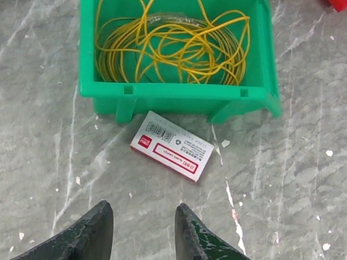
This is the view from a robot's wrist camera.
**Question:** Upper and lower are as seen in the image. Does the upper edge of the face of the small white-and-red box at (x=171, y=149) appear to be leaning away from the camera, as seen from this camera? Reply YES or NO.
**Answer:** YES

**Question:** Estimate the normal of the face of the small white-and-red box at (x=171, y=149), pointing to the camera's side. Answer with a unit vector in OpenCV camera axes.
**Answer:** [0.17, -0.23, -0.96]

